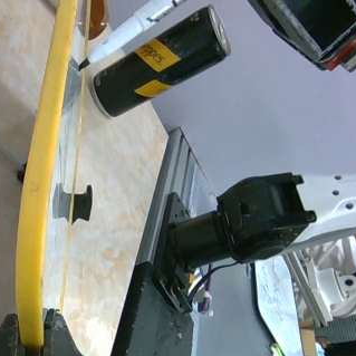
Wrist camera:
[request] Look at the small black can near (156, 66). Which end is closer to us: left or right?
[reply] right
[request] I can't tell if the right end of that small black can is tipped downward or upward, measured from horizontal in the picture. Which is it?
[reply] up
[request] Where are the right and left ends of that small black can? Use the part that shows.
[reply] (223, 28) and (96, 101)
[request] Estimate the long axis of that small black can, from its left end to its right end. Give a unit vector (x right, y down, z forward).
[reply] [0.89, -0.34, -0.29]
